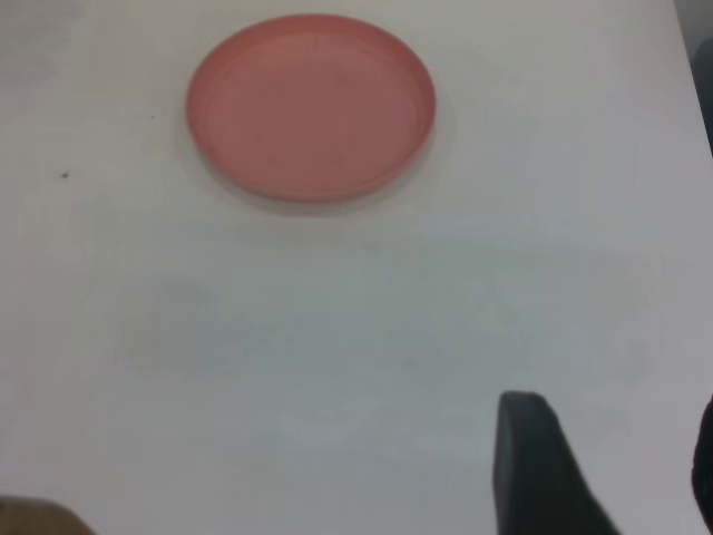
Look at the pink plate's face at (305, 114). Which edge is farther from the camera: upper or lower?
The upper edge.
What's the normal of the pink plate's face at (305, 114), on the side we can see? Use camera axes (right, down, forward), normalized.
[0.01, -0.51, -0.86]
